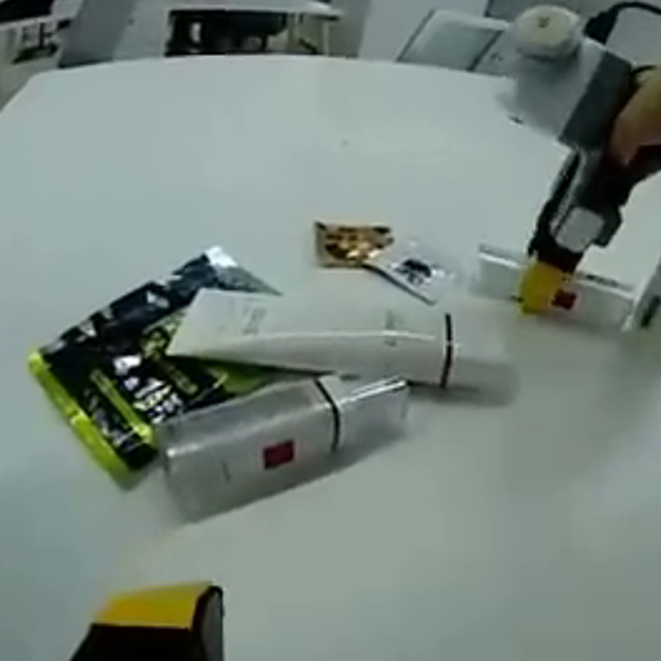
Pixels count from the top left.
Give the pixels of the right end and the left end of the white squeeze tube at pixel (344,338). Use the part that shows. (518,356) and (171,320)
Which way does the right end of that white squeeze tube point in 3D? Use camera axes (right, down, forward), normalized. (0.99, 0.10, -0.12)
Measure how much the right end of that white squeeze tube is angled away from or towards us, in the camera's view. Towards by 6 deg
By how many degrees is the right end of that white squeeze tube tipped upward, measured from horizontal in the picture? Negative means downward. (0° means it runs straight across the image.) -6
